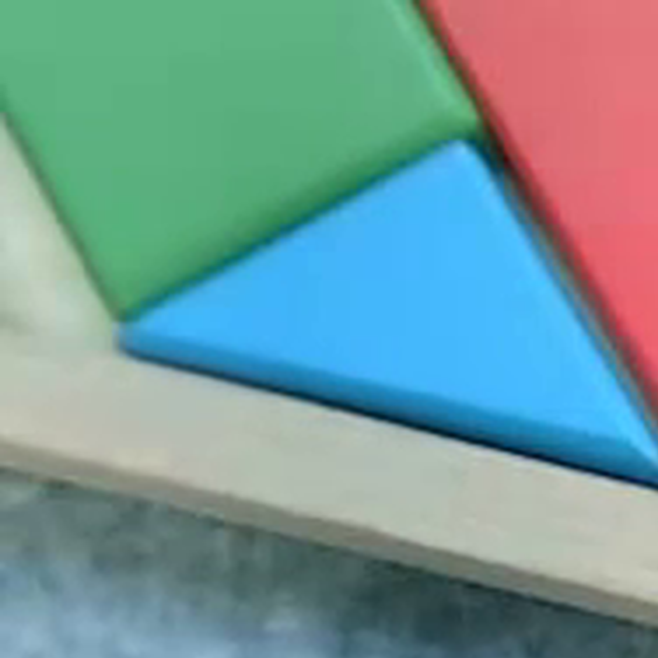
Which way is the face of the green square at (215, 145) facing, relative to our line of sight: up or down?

up

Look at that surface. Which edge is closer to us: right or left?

right

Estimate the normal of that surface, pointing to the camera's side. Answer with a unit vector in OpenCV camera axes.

x=-0.39, y=-0.36, z=-0.85

